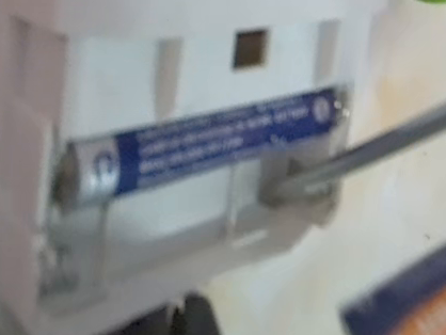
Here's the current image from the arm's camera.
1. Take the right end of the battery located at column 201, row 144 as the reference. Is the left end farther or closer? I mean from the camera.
Closer
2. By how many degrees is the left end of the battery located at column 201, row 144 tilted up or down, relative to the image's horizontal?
15° down
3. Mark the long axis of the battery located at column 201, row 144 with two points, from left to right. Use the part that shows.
column 51, row 184 and column 350, row 104
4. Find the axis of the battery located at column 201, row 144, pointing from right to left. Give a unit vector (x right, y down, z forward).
x=-0.72, y=0.20, z=-0.66
